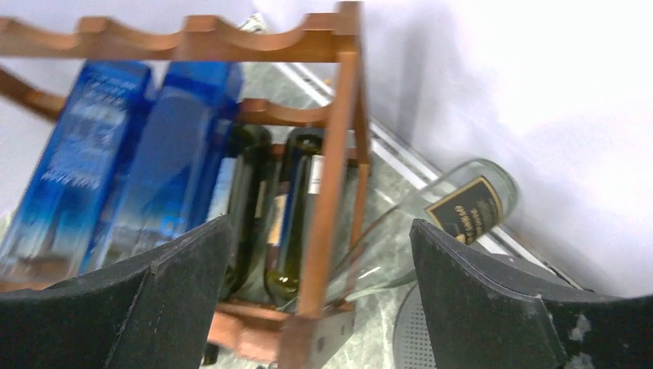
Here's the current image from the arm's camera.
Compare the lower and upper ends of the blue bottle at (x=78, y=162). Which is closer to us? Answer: Lower.
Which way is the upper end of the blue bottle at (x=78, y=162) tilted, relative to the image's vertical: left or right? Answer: Right.
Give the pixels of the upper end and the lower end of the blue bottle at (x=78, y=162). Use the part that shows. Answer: (x=117, y=52) and (x=35, y=282)
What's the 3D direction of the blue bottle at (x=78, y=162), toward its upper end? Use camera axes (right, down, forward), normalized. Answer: [0.11, -0.95, 0.28]
